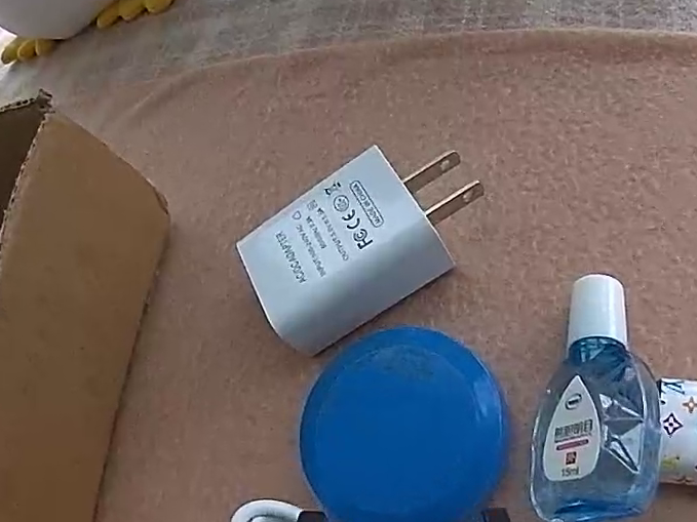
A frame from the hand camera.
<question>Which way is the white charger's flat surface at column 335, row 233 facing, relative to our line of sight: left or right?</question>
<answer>left</answer>
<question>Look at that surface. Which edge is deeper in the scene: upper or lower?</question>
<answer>the upper edge</answer>
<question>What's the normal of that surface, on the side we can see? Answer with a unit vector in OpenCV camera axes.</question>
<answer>[-0.40, -0.42, -0.81]</answer>
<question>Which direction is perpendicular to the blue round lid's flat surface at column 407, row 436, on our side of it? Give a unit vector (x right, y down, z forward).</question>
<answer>[-0.37, -0.43, -0.82]</answer>
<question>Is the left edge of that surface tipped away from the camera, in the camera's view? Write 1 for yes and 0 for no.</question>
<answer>1</answer>
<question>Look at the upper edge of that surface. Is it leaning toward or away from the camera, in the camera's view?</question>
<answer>away from the camera</answer>
